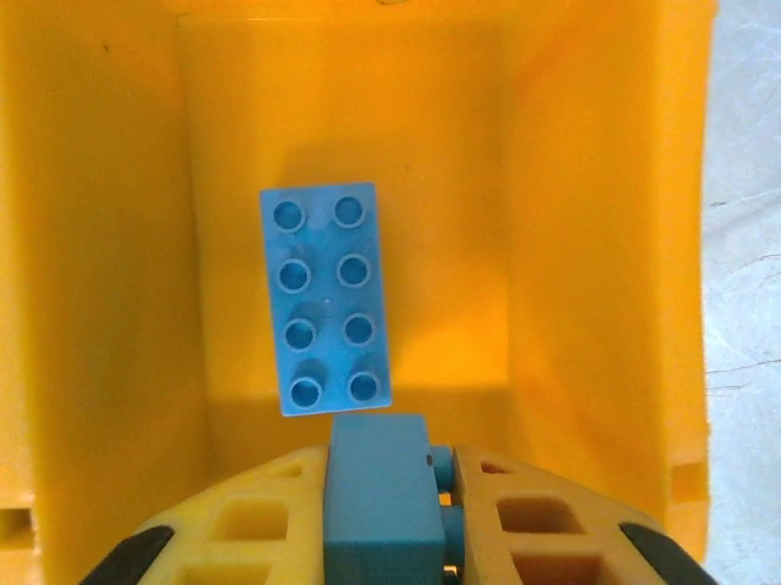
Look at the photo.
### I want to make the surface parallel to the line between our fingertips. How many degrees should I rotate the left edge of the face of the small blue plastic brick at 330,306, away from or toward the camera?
Turn it away from the camera by 3°.

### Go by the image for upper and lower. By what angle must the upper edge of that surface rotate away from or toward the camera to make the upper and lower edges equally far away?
Turn it away from the camera by 6°.

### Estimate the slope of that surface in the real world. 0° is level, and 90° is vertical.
3°.

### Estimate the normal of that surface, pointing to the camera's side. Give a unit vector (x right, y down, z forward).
x=0.06, y=0.08, z=-1.00

